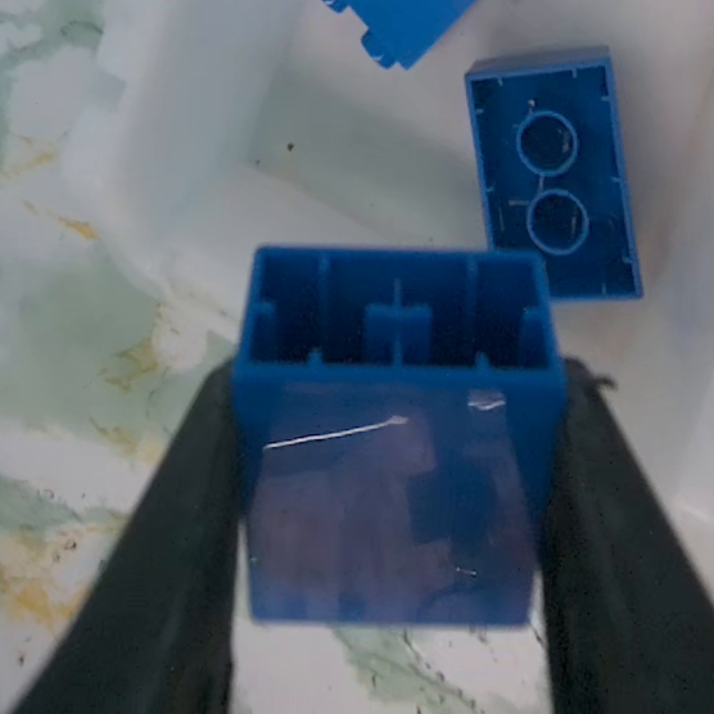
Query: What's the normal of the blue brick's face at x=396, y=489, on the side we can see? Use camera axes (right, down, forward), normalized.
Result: (-0.06, 0.67, -0.74)
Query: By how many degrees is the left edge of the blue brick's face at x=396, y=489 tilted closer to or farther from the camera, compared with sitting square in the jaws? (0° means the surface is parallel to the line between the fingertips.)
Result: 3 deg farther.
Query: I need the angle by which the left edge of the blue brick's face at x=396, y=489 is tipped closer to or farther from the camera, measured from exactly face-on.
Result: 2 deg farther.
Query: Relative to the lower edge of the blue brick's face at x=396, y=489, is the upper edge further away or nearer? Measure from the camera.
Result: Nearer.
